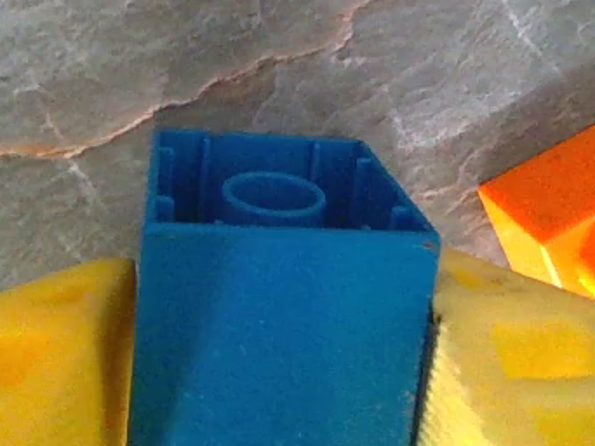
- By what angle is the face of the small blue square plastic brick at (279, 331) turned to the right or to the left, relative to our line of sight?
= right by 7 deg
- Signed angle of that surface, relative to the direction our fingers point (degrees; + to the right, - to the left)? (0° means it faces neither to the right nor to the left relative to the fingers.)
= 6
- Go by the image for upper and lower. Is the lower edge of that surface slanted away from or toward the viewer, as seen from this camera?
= away
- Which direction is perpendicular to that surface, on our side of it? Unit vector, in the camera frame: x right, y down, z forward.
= (0.12, 0.41, -0.90)
